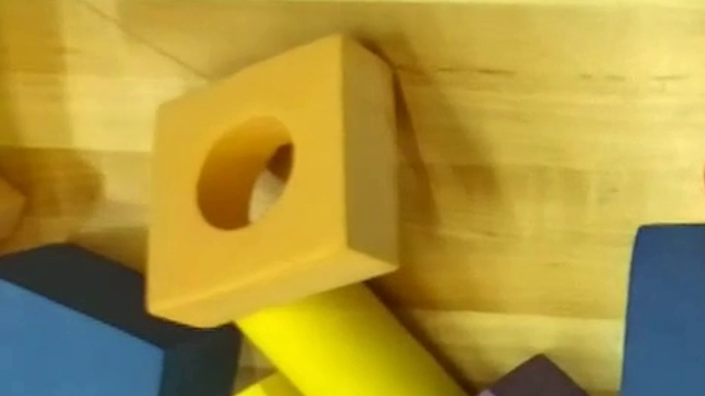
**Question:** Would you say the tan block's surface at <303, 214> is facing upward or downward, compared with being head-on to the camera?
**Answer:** up

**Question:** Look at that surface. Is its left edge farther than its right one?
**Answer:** yes

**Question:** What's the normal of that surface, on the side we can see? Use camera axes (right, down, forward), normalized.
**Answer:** (-0.69, -0.34, -0.64)

